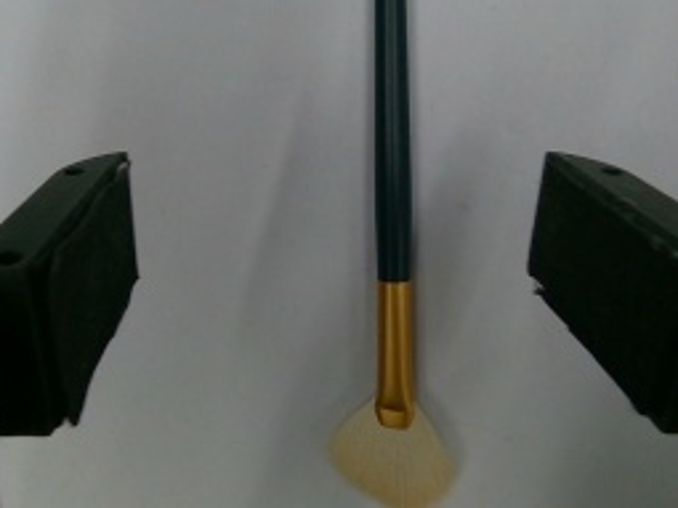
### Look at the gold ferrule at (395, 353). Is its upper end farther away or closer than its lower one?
closer

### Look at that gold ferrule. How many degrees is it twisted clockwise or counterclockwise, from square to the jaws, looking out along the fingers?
2 degrees counterclockwise

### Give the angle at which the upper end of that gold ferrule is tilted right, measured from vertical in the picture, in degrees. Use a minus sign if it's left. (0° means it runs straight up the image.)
-1

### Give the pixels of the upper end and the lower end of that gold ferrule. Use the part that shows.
(394, 283) and (396, 429)

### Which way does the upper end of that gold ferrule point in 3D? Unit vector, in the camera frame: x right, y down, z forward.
x=-0.02, y=-0.96, z=-0.26

